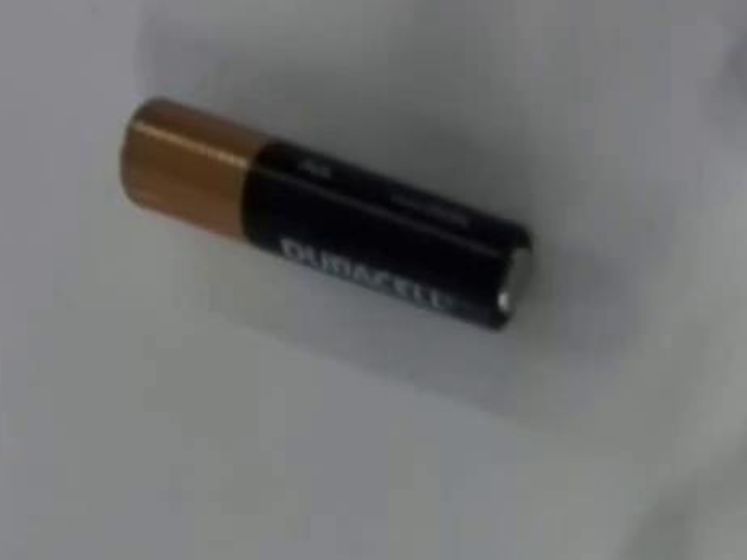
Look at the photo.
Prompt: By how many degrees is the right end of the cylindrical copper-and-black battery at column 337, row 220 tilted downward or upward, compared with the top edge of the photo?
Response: 21 deg downward

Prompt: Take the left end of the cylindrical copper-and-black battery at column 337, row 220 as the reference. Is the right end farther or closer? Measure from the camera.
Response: Closer

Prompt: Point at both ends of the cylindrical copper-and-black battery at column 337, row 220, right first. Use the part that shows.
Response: column 523, row 290 and column 125, row 139

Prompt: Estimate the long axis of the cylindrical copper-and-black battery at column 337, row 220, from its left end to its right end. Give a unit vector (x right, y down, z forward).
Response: (0.90, 0.31, -0.31)

